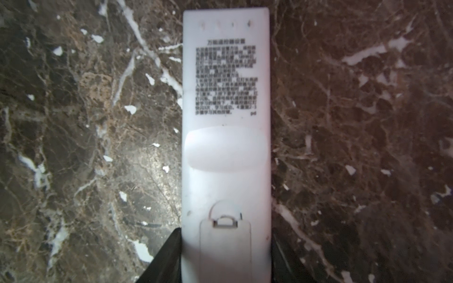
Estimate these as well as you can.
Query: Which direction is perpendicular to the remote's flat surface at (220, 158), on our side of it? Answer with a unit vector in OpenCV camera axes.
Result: x=-0.03, y=-0.06, z=-1.00
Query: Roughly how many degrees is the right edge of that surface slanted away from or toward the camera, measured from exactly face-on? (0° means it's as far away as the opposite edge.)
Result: 4 degrees toward
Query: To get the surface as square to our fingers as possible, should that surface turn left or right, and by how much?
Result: Turn it 4 degrees right
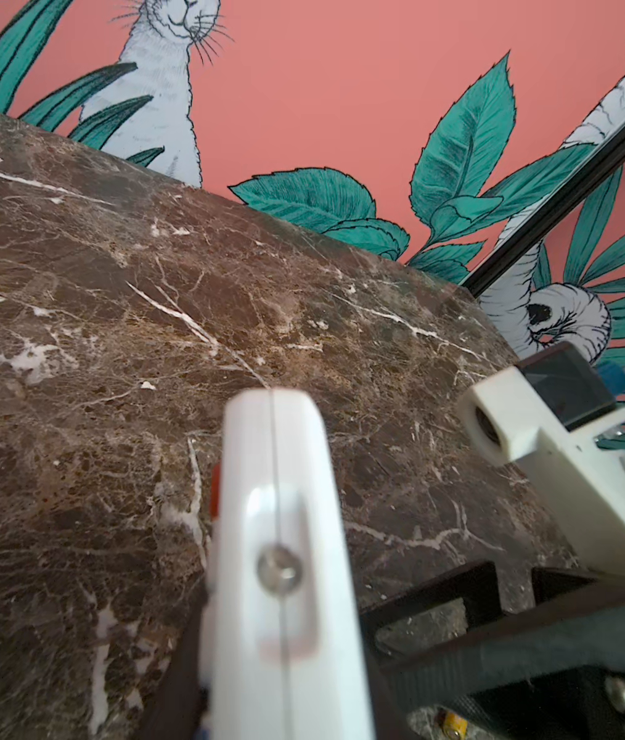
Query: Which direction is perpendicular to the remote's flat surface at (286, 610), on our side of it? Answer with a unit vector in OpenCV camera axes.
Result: x=0.08, y=-0.60, z=-0.79
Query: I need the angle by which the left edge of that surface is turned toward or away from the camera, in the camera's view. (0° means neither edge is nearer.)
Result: 2 degrees toward
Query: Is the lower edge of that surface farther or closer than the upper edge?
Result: Closer
